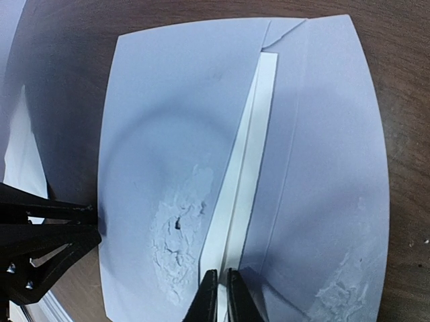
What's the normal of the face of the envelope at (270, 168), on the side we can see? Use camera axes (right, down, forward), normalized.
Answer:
x=-0.47, y=0.04, z=-0.88
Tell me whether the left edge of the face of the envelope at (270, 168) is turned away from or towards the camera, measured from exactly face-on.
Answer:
Away from the camera.
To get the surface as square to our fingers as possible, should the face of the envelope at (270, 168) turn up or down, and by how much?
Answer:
Turn it 22° down.
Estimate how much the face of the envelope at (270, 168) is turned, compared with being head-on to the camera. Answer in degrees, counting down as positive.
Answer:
4
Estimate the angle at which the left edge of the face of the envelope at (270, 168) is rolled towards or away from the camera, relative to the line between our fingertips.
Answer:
26° away from the camera.
